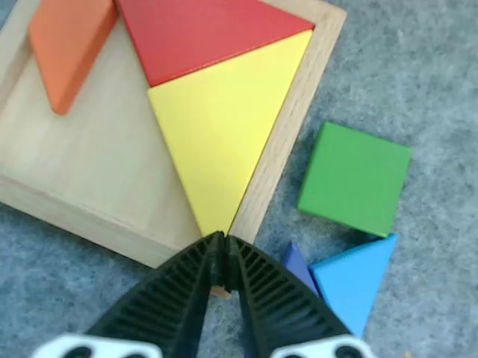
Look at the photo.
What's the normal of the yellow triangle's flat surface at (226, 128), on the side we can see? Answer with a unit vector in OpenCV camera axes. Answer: (0.02, -0.09, -1.00)
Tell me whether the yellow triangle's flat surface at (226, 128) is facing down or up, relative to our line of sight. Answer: Up
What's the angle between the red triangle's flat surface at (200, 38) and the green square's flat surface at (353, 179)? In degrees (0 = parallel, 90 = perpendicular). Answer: 2 degrees
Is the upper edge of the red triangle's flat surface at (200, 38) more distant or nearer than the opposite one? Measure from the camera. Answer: More distant
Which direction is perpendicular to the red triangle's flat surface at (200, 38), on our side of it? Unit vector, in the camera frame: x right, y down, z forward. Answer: (0.02, -0.11, -0.99)
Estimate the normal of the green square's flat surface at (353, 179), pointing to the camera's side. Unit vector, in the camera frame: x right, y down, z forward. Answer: (-0.01, -0.11, -0.99)
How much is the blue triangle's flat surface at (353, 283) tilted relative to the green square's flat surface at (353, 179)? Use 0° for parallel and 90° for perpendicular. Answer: 2 degrees
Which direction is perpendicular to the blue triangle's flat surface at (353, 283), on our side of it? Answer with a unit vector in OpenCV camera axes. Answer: (0.02, -0.08, -1.00)
